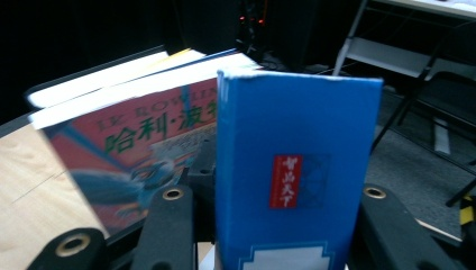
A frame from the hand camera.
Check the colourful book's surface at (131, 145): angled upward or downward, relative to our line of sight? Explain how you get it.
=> Normal (right, down, forward): x=0.60, y=0.62, z=-0.51
Result: Downward
